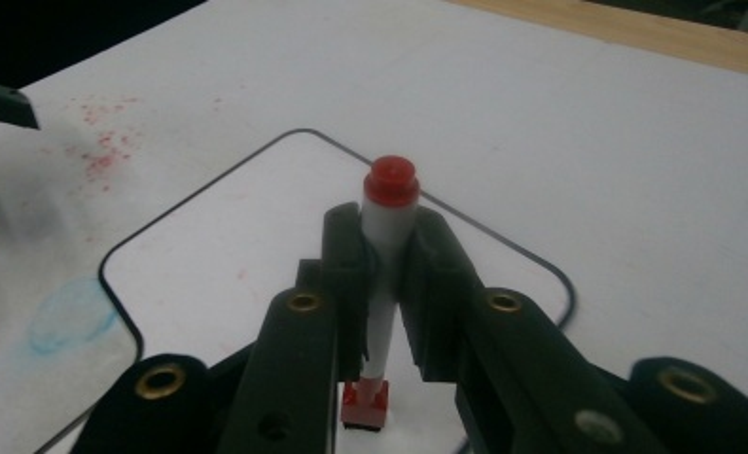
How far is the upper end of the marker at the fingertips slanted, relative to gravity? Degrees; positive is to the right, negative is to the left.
11
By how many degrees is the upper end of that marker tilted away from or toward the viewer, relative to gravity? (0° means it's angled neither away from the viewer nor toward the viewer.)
20 deg away.
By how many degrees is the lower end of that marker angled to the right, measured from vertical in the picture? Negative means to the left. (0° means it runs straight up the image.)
-5
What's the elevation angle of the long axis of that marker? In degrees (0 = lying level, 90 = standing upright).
68 deg.
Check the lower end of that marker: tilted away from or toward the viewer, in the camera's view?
Away.
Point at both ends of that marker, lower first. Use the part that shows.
(369, 430) and (394, 156)
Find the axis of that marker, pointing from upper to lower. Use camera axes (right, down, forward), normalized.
[-0.06, 0.87, 0.50]
